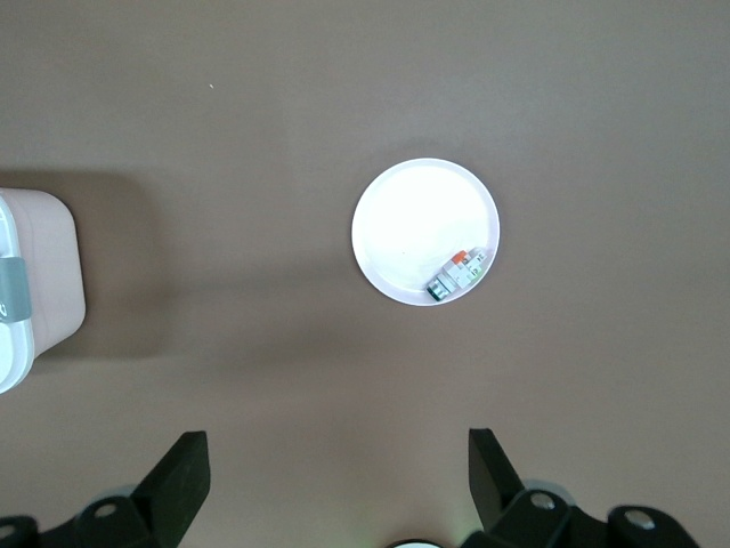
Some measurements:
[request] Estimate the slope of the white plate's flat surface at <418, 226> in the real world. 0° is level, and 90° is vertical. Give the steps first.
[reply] Normal (right, down, forward): x=-0.02, y=0.20, z=-0.98
Up: x=-0.02, y=0.18, z=-0.98
Result: 1°
